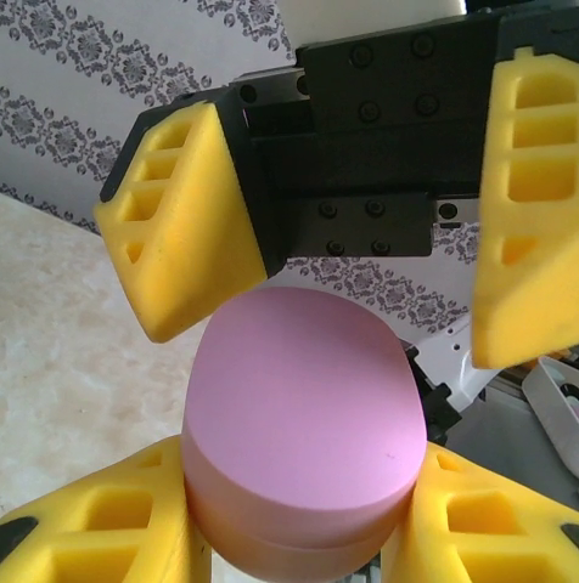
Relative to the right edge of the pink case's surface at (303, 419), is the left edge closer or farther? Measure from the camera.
closer
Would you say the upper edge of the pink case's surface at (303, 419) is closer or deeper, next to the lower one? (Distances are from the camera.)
deeper
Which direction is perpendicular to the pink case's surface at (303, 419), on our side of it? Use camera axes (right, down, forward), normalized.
x=0.15, y=-0.78, z=-0.61
